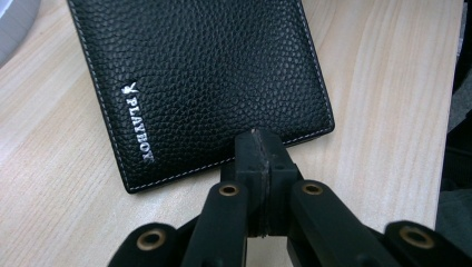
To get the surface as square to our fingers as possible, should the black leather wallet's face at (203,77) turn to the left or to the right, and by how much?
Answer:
turn it 6° to the left
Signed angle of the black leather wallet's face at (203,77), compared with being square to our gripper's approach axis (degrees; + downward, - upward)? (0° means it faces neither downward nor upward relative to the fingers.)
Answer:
-18
